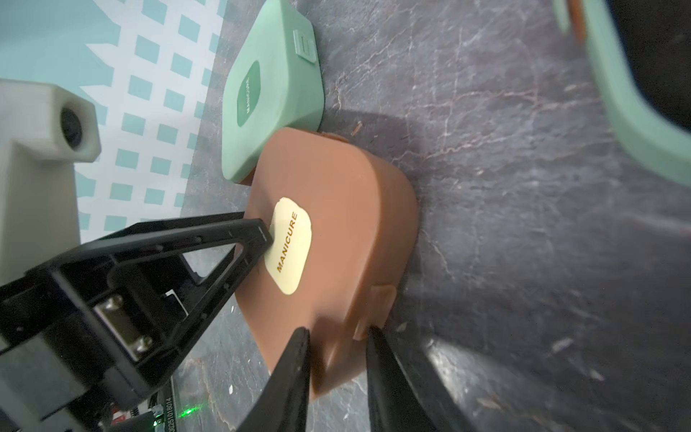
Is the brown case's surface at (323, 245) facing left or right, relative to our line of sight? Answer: left
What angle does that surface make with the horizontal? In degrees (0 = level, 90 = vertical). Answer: 1°
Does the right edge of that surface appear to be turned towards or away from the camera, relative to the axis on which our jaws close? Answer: towards the camera
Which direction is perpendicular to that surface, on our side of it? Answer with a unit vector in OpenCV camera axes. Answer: (-0.70, -0.13, -0.71)
